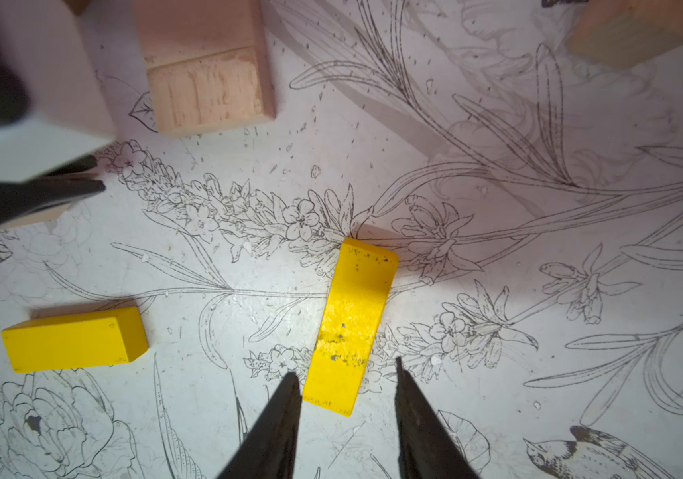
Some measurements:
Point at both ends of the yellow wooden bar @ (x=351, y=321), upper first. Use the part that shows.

(x=370, y=244) and (x=329, y=410)

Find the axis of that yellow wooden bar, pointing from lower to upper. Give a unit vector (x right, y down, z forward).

x=0.23, y=-0.95, z=-0.22

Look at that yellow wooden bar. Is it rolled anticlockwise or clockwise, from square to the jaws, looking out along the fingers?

Clockwise.

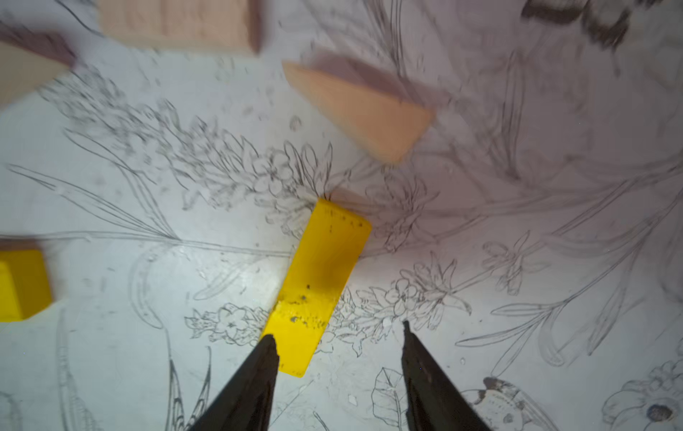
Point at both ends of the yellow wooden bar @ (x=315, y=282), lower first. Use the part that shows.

(x=278, y=369) and (x=346, y=209)

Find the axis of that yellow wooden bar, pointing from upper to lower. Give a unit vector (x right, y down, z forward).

x=-0.41, y=0.90, z=0.16

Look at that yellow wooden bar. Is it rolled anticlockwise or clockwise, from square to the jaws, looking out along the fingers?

Clockwise.

